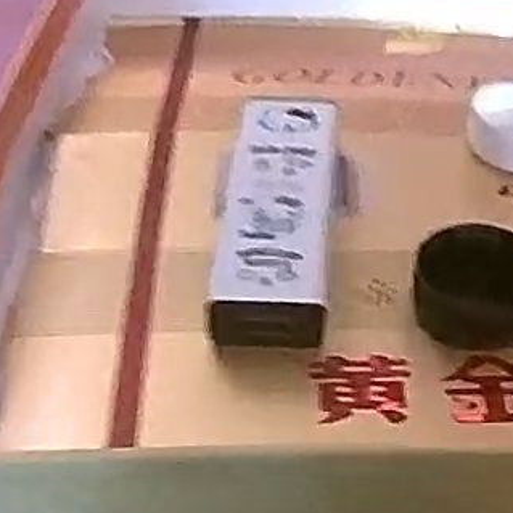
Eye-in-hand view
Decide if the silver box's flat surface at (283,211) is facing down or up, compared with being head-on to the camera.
up
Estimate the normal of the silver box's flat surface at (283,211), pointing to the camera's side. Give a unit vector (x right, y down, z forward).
(-0.01, -0.75, -0.66)
